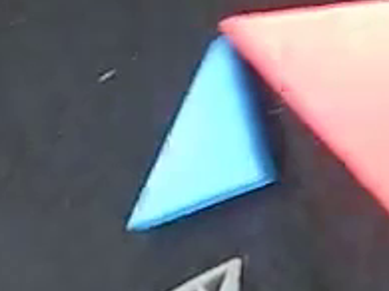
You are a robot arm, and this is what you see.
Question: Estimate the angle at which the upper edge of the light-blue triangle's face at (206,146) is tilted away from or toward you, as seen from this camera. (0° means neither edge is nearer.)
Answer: 0 deg

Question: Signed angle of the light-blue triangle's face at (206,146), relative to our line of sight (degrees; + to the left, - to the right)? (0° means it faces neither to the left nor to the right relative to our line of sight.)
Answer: 27

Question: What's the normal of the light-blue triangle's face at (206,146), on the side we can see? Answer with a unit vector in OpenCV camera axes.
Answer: (-0.47, 0.00, -0.88)

